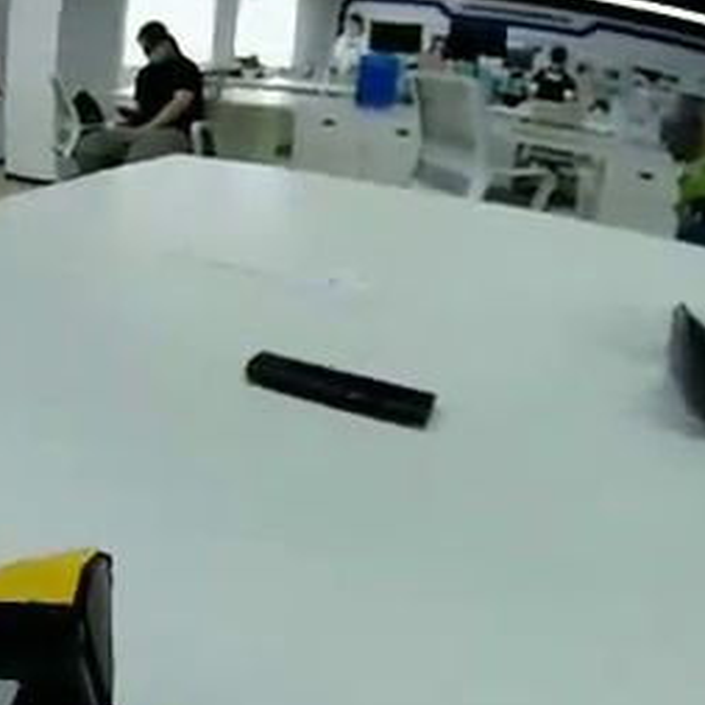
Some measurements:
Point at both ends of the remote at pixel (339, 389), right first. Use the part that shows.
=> (432, 413) and (246, 363)
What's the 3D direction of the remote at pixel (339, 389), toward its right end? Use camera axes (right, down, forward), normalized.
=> x=0.93, y=0.23, z=-0.30
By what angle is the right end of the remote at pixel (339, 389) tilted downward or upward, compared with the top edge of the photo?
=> 15° down
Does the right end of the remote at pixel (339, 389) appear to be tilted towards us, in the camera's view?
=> yes
